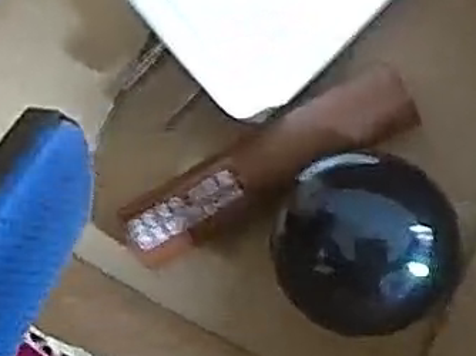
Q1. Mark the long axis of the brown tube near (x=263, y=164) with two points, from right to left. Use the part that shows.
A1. (x=400, y=78) and (x=126, y=247)

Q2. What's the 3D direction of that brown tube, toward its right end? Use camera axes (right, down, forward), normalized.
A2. (0.84, -0.53, -0.15)

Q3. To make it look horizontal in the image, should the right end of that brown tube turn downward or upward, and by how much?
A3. Turn it down by 32°

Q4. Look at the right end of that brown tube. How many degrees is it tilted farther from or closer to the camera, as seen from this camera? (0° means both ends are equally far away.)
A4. Closer by 7°

